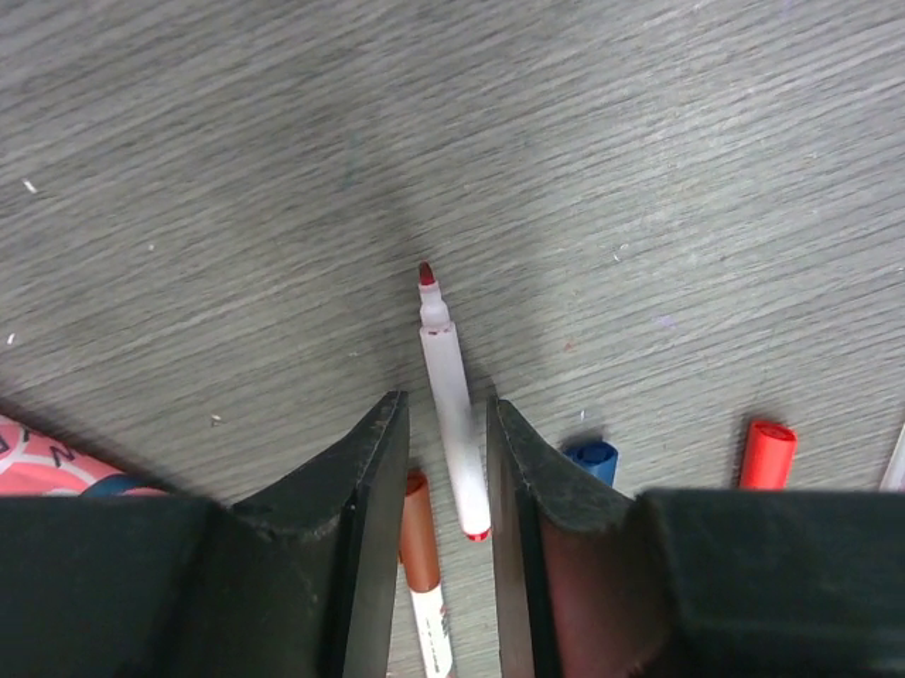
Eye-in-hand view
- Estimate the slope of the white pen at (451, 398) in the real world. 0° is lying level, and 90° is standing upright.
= 2°.
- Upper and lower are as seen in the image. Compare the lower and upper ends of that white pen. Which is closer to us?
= The upper end.
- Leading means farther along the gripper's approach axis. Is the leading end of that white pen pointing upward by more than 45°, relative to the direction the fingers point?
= Yep.
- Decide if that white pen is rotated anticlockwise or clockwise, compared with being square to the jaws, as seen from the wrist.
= Anticlockwise.
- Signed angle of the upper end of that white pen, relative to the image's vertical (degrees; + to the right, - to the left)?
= -11
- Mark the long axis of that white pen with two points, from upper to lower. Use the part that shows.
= (425, 262) and (478, 541)
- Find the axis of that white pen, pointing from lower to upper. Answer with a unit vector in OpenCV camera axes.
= (-0.16, -0.90, -0.41)
